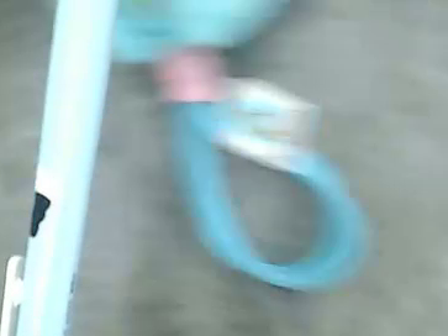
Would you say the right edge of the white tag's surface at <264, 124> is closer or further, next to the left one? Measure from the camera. further
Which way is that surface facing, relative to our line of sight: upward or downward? up
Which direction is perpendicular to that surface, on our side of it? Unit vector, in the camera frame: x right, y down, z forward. (0.44, -0.09, -0.89)
